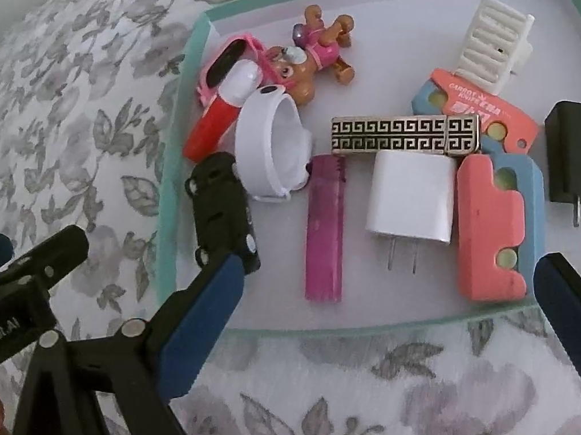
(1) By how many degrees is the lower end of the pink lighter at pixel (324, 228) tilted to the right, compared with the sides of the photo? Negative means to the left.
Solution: -3
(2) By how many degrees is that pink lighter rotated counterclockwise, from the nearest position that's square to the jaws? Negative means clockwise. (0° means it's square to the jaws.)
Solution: -1
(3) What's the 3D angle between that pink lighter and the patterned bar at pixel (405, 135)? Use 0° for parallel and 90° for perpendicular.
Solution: 83°
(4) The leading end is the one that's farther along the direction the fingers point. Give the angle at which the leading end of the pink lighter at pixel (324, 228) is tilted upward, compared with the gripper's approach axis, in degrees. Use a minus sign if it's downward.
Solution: 54
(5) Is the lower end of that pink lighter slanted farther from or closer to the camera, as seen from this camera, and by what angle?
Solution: 8° closer
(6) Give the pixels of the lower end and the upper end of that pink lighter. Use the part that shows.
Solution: (322, 302) and (328, 154)
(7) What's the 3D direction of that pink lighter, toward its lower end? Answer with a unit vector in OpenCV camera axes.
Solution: (-0.08, 0.98, -0.16)
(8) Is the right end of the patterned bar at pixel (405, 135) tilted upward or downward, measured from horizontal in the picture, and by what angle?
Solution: 0°
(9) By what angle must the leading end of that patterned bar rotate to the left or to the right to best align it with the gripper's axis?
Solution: Turn it 70° right
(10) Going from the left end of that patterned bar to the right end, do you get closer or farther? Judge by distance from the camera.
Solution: Closer
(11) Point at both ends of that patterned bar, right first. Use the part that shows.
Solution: (480, 135) and (331, 135)
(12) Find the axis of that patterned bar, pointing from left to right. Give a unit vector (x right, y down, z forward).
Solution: (0.81, 0.10, -0.57)
